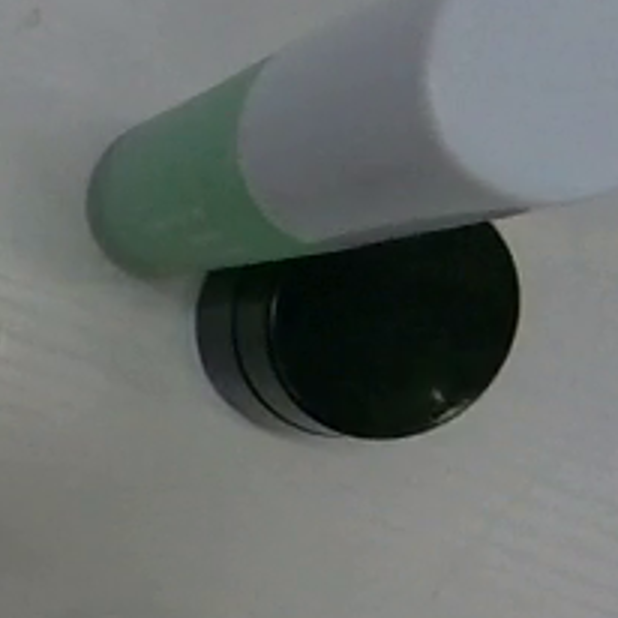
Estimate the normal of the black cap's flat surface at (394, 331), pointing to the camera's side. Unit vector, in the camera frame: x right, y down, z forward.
x=0.44, y=-0.01, z=-0.90
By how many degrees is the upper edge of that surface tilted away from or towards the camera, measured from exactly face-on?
towards by 1°
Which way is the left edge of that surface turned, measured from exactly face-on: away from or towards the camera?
towards
